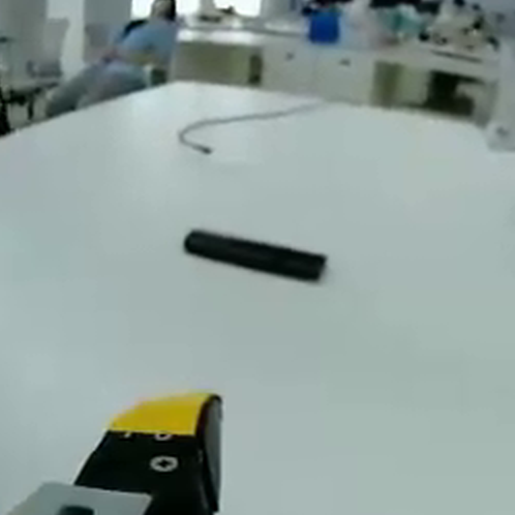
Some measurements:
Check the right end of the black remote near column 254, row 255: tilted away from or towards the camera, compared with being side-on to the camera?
towards the camera
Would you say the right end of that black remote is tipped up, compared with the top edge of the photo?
no
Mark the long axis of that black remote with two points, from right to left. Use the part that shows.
column 324, row 270 and column 185, row 239
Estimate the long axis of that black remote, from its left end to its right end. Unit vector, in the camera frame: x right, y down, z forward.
(0.93, 0.20, -0.32)
